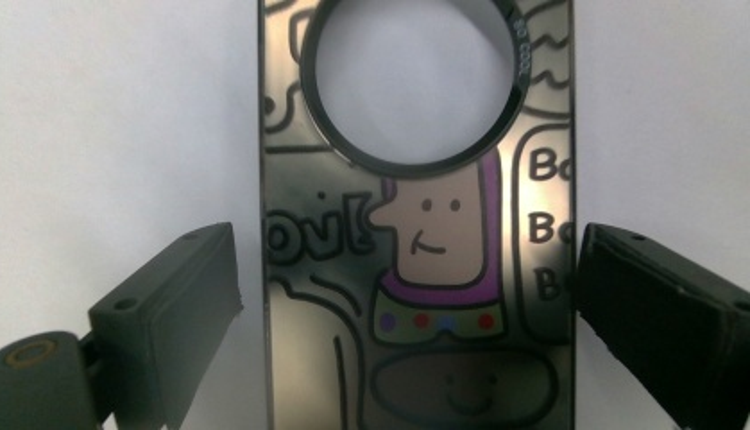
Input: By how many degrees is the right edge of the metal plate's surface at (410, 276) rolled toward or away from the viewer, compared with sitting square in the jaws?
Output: toward by 6°
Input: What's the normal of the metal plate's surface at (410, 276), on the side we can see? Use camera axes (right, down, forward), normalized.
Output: (-0.08, 0.05, -1.00)
